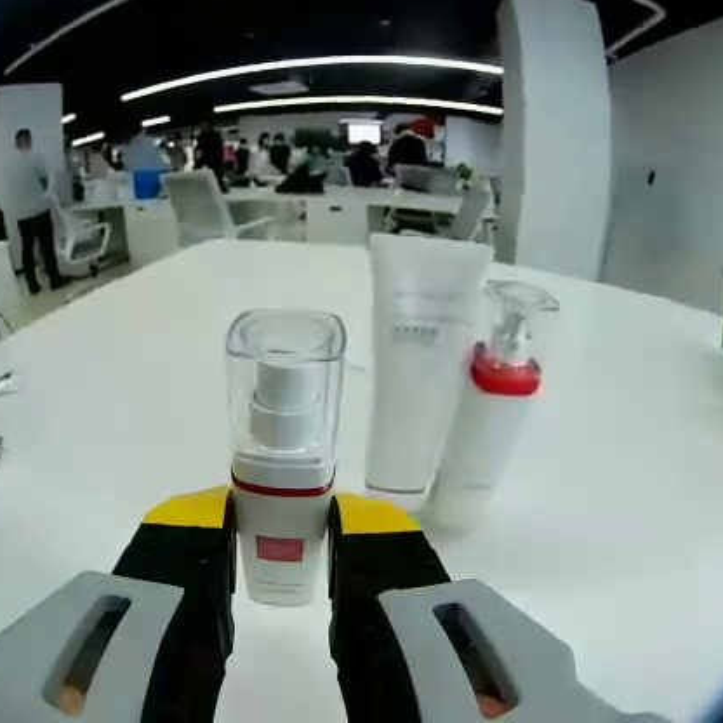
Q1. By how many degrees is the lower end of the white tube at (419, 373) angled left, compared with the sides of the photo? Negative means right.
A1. 7

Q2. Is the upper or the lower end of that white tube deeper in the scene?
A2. Lower.

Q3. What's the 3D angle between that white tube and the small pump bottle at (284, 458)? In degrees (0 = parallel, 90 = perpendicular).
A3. 6°.

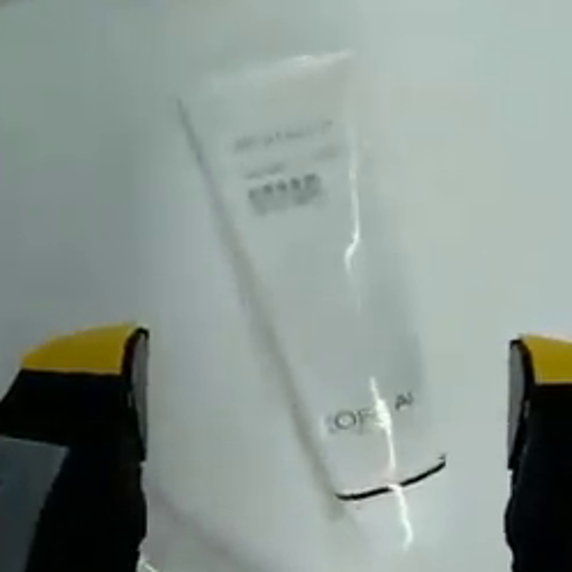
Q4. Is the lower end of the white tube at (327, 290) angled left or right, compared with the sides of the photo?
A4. Right.

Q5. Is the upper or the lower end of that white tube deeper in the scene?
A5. Lower.

